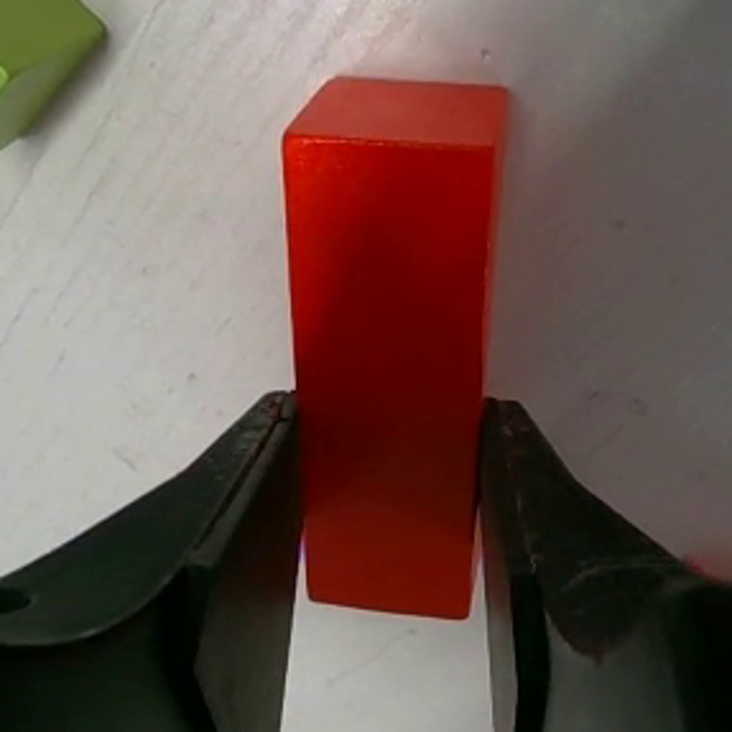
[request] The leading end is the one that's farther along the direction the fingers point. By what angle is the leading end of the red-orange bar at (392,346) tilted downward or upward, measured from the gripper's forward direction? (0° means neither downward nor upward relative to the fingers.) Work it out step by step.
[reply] Ends: upper (397,80); lower (388,616)
Axis, lower to upper (right, down, forward): [0.00, -0.82, -0.57]
Fingers: [0.05, -0.81, 0.59]
Result: 71 degrees up.
